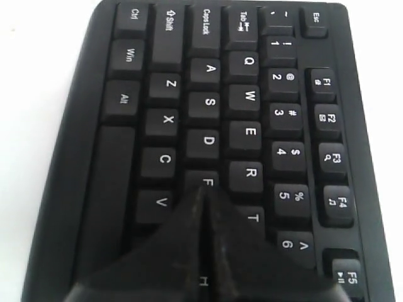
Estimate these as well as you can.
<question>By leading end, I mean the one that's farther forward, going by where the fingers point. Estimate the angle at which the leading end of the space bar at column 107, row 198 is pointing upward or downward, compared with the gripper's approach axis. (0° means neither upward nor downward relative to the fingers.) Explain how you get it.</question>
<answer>Ends: upper column 119, row 125; lower column 92, row 280
Axis, lower to upper (right, down, forward): (0.07, -0.95, 0.30)
Fingers: (-0.01, -0.39, 0.92)
Result: Upward by 50°</answer>
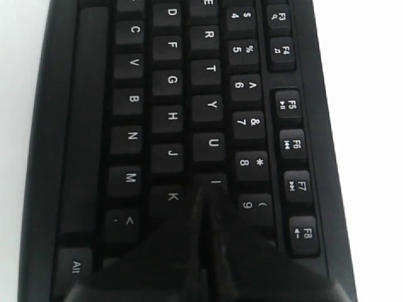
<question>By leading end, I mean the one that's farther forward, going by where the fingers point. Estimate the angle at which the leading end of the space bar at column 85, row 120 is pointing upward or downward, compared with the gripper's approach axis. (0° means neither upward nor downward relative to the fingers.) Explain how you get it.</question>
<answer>Ends: upper column 95, row 5; lower column 74, row 234
Axis, lower to upper (right, down, forward): (-0.01, -0.97, 0.23)
Fingers: (-0.01, -0.39, 0.92)
Result: Upward by 54°</answer>
